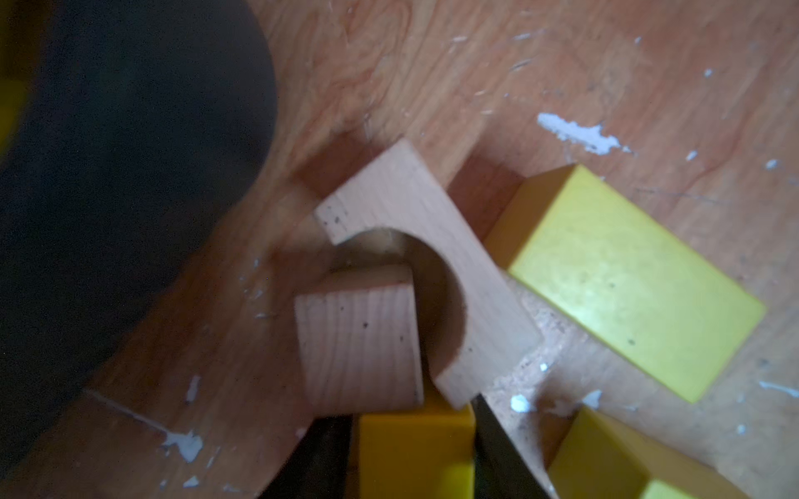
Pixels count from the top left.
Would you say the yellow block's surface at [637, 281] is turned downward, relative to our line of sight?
Yes.
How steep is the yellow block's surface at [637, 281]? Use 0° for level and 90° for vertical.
0 deg.
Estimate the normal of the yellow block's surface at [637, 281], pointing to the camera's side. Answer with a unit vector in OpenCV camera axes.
[-0.01, 0.12, -0.99]
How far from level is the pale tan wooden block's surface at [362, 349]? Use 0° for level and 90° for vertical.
1 deg.
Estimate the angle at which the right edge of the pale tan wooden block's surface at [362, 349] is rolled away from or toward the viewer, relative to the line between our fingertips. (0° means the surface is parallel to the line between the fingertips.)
0 deg.
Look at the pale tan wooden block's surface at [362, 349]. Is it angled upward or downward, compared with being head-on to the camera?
Downward.
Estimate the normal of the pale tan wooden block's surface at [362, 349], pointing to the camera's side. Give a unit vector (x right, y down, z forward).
[-0.01, 0.11, -0.99]
